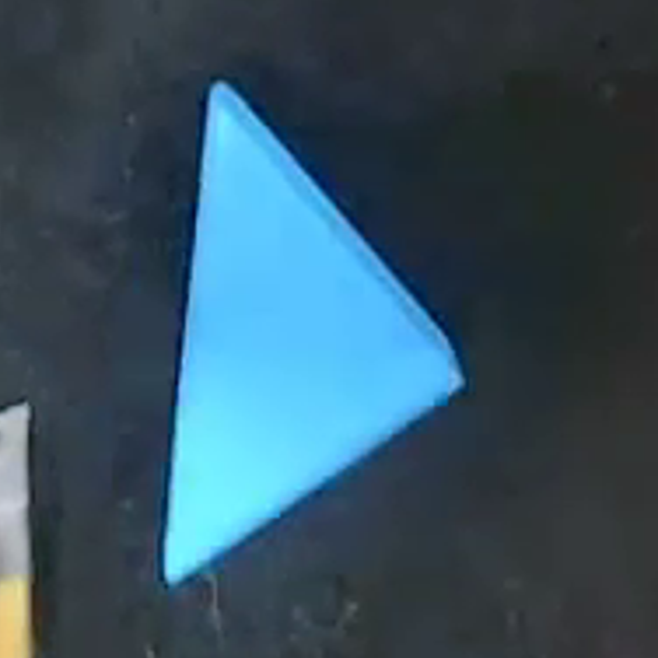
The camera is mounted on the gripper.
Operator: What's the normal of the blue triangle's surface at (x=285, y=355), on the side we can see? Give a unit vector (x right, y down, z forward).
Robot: (0.05, 0.43, -0.90)
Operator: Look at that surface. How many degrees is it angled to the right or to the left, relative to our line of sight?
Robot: to the right by 2 deg
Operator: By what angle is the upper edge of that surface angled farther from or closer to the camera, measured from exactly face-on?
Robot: closer to the camera by 26 deg
